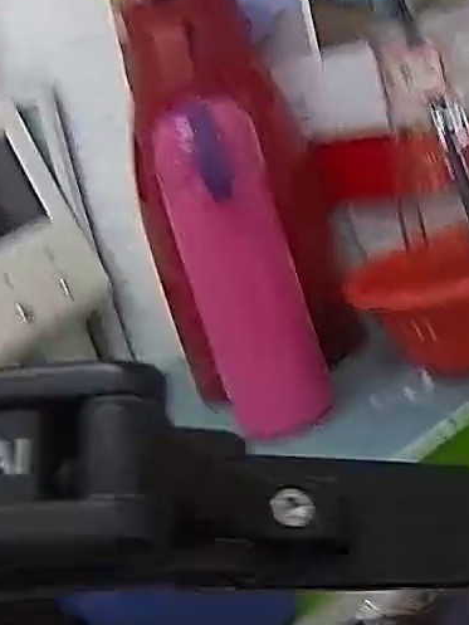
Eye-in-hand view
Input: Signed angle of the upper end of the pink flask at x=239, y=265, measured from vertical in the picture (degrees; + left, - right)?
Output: 17
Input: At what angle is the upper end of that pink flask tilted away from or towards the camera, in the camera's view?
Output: 11° towards
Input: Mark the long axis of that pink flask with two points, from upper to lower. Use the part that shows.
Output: x=192, y=96 and x=294, y=431
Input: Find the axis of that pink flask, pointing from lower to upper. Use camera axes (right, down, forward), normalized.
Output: [-0.32, -0.92, -0.23]
